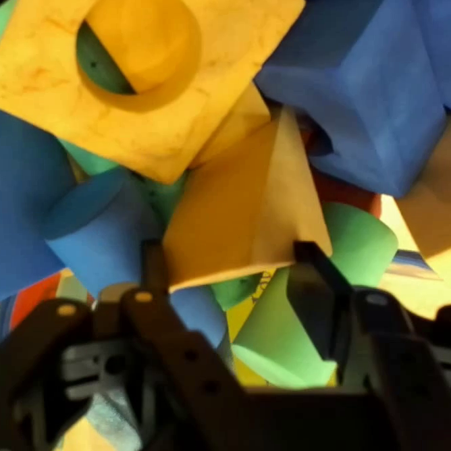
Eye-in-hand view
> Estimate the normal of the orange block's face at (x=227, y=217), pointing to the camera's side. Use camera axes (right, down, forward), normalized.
(-0.44, -0.65, -0.62)
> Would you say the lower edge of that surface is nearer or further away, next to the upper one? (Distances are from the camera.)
nearer
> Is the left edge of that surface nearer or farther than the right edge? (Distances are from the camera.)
farther
